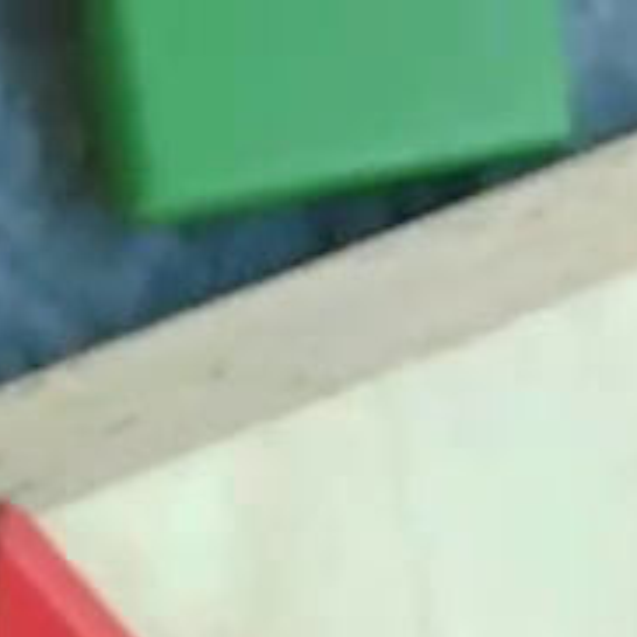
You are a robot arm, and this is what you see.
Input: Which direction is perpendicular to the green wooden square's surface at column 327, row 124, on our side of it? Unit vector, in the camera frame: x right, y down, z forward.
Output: x=0.36, y=-0.07, z=-0.93
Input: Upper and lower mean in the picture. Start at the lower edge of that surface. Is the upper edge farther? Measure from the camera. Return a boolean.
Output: True
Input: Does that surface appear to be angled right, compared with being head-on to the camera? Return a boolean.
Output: True
